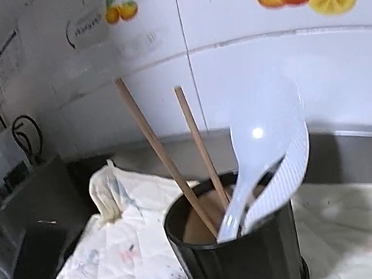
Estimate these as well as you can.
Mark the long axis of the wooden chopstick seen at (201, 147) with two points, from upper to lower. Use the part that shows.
(176, 86) and (228, 208)

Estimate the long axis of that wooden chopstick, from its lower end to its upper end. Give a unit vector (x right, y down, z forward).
(-0.36, -0.83, 0.43)

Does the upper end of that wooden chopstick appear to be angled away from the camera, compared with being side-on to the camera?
Yes

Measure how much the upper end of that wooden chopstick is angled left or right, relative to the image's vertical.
Left by 23 degrees

